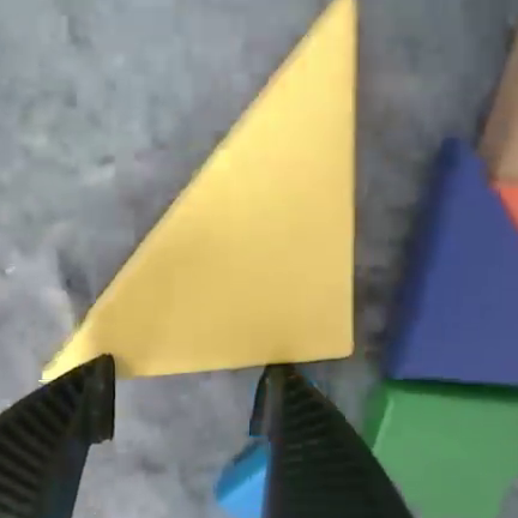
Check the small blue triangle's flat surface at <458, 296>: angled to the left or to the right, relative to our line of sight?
right
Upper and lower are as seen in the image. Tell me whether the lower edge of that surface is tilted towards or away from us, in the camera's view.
away
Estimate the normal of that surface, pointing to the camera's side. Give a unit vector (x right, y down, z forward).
(0.12, 0.31, -0.94)
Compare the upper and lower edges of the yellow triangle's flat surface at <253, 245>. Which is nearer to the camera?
upper
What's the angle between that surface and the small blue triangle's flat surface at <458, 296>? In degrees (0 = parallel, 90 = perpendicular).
4 degrees
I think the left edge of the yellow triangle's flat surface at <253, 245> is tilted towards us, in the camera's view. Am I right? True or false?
true
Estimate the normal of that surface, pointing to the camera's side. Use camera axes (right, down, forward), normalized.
(0.17, 0.35, -0.92)
